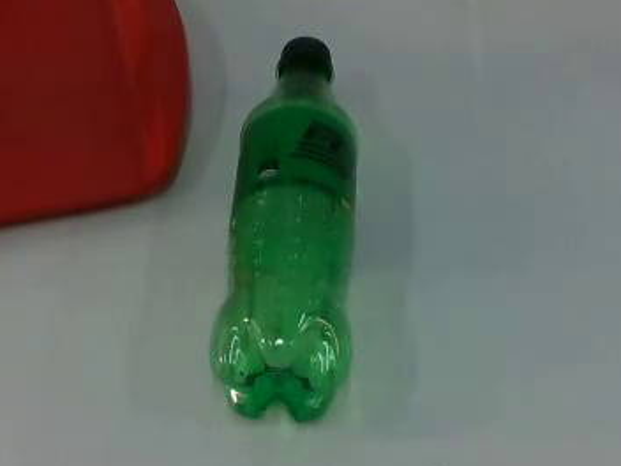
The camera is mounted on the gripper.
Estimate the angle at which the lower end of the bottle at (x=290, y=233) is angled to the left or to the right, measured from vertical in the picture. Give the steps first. Ends: lower (x=278, y=419); upper (x=303, y=37)
Result: To the left by 4°
